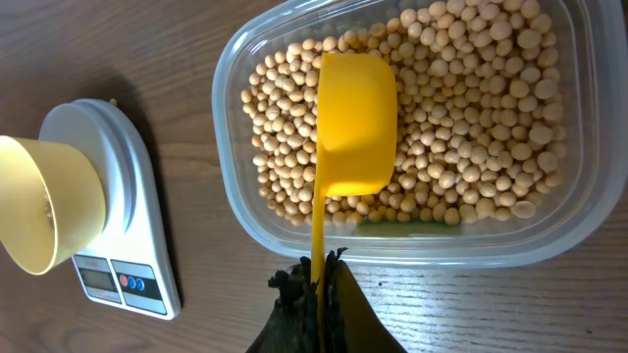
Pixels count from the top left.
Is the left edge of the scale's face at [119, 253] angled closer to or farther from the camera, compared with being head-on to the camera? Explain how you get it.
Normal (right, down, forward): [-0.43, 0.30, -0.85]
Result: Farther.
